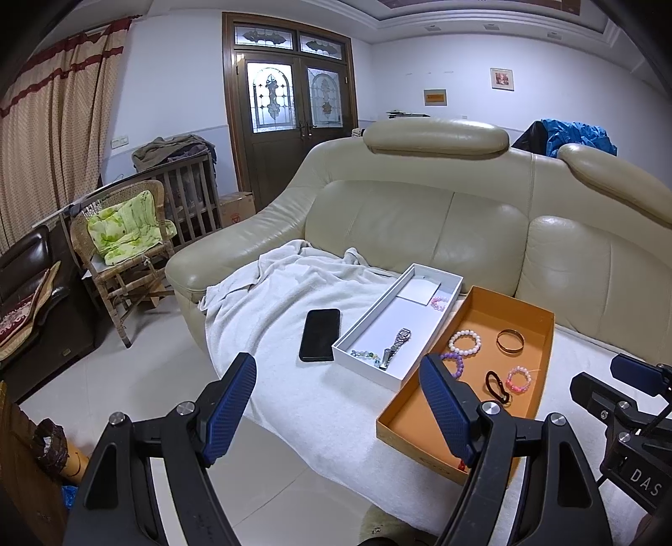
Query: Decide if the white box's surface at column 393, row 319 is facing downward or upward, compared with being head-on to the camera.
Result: Up.
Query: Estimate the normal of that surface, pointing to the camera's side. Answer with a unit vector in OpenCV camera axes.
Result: x=-0.10, y=-0.86, z=-0.50
